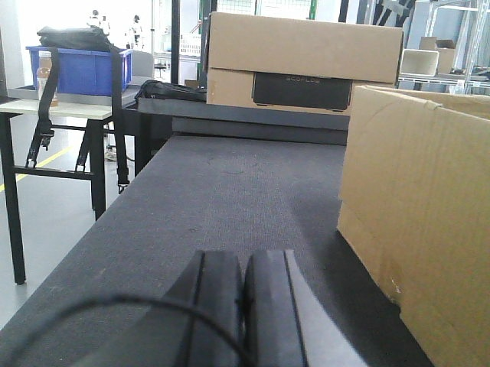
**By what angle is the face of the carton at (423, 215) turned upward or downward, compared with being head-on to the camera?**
3 degrees down

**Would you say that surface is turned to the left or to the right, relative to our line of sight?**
left

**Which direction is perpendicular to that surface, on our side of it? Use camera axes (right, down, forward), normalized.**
(-1.00, -0.01, -0.08)

